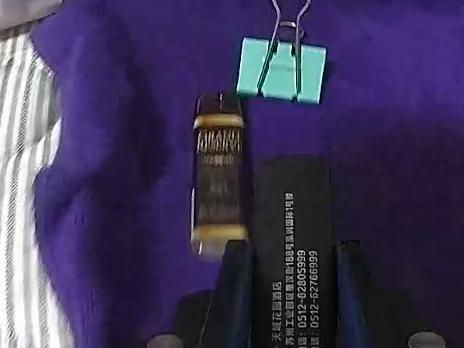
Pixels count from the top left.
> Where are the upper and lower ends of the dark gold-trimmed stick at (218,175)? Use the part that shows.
(221,92) and (216,257)
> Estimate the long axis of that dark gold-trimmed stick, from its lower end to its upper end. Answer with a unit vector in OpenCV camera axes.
(0.01, -0.85, 0.52)
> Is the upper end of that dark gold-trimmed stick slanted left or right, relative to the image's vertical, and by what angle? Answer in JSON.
{"direction": "right", "degrees": 2}
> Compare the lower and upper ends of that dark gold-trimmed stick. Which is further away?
upper
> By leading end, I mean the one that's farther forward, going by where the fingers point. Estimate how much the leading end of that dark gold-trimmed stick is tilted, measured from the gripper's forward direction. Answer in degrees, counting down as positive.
-38
